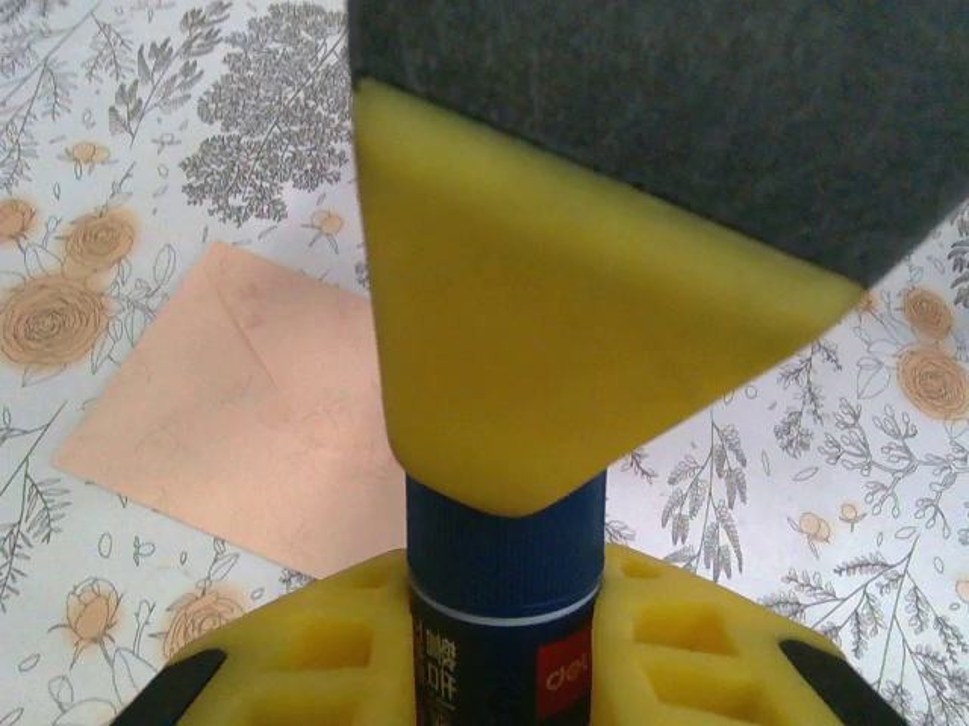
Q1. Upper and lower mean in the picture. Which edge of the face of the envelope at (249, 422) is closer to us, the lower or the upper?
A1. the lower edge

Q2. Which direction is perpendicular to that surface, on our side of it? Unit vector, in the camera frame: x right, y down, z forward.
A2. x=0.11, y=-0.40, z=-0.91

